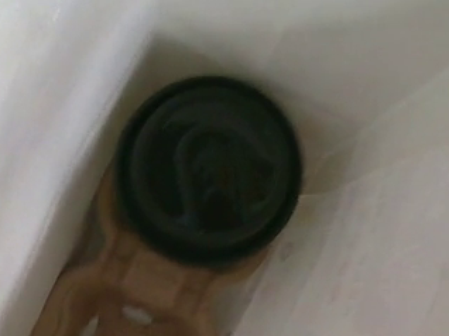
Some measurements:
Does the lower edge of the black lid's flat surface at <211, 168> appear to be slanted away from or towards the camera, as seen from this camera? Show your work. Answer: Normal (right, down, forward): x=0.10, y=-0.22, z=-0.97
Result: Towards
